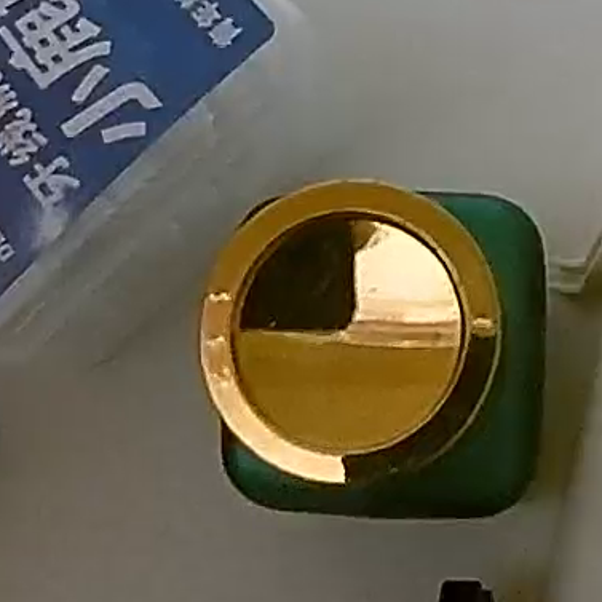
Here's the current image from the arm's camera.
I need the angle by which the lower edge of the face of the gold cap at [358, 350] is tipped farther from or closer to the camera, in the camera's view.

Closer to the camera by 5°.

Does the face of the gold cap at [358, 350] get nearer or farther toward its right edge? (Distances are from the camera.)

Nearer.

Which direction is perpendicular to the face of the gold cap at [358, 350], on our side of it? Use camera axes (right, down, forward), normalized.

x=-0.27, y=-0.13, z=-0.95

